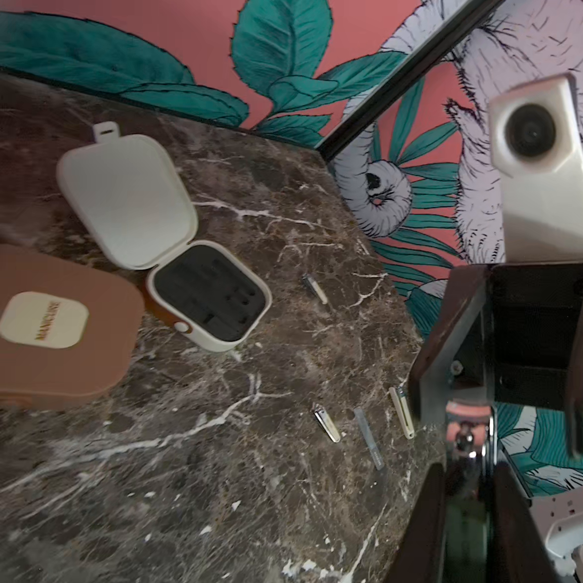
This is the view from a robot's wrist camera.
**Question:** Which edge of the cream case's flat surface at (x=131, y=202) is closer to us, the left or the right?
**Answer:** Left.

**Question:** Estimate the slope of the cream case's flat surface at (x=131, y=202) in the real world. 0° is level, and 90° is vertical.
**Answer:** 32°.

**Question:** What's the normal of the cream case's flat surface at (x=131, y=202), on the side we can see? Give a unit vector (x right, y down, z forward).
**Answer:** (0.87, -0.04, -0.48)

